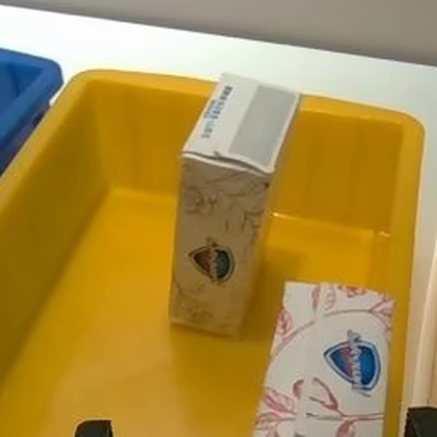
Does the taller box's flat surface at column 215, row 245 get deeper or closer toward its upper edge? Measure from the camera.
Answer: closer
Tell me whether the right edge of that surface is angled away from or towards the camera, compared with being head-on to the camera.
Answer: towards
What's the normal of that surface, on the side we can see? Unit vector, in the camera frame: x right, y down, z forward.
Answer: (-0.27, 0.60, -0.75)
